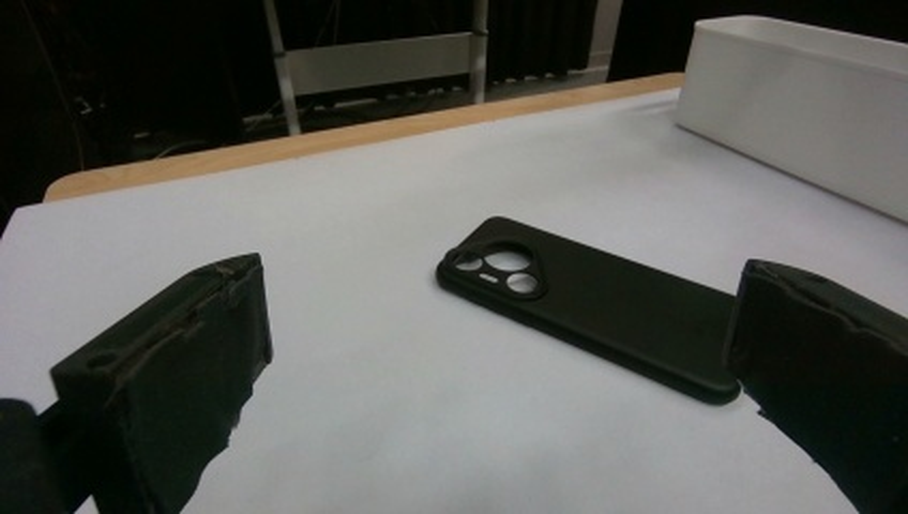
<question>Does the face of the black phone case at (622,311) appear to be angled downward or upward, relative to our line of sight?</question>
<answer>Up.</answer>
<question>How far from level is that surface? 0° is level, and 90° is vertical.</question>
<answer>0 degrees.</answer>
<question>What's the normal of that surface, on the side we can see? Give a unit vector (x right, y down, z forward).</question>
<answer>[0.01, -0.79, -0.62]</answer>
